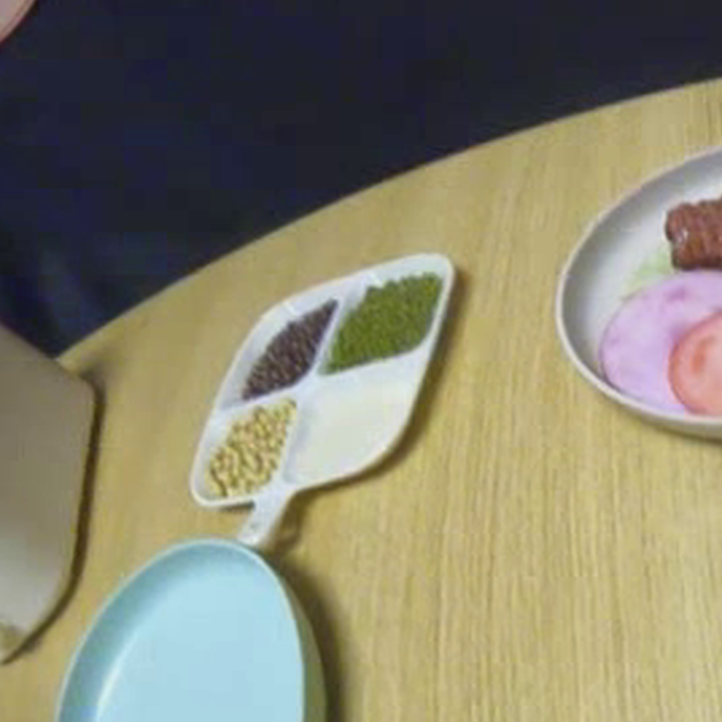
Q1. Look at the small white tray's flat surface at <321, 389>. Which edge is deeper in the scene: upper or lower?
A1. The upper edge.

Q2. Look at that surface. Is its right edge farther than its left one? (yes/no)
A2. No.

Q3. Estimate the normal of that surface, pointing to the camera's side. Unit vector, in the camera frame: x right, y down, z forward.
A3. x=-0.58, y=-0.58, z=-0.57

